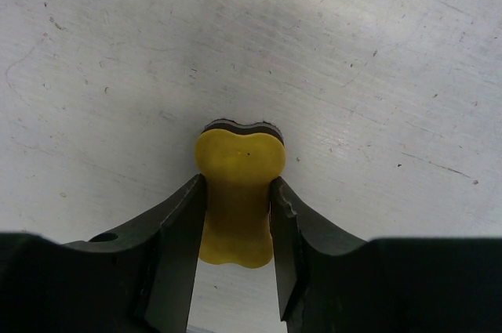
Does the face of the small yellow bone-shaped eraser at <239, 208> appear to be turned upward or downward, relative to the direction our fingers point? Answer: Upward.
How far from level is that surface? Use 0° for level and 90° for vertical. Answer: 3°.
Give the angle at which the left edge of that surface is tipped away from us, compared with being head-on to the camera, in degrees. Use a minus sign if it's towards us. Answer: 6
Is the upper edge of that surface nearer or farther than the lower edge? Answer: Nearer.
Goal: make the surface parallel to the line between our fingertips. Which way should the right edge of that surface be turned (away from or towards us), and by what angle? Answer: Turn it 3° away from us.
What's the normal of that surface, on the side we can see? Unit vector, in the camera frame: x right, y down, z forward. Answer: [-0.05, 0.37, -0.93]
